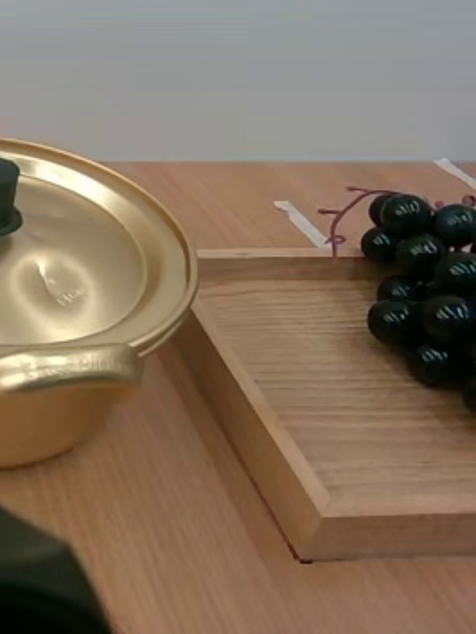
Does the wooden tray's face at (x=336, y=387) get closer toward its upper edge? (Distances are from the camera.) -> No
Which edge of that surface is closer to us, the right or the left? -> The left edge
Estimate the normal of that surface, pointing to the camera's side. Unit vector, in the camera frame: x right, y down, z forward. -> x=0.28, y=-0.77, z=-0.57
